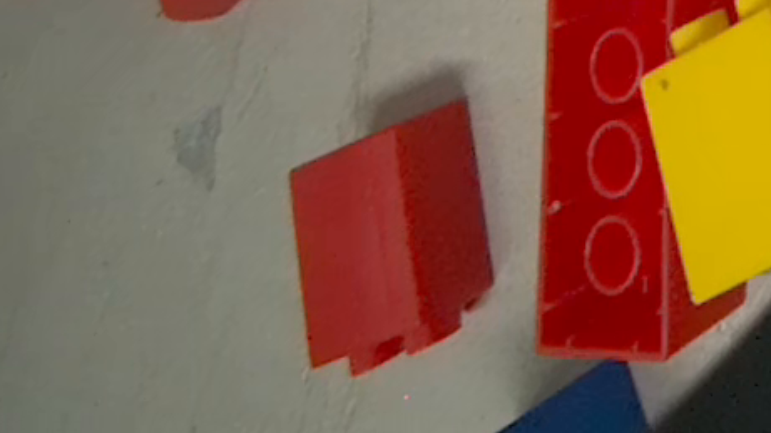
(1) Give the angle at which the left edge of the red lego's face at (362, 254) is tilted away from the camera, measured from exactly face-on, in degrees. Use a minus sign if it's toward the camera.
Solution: 54
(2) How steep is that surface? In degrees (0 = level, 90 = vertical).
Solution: 2°
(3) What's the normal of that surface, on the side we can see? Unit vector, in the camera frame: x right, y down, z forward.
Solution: (-0.78, 0.23, -0.58)
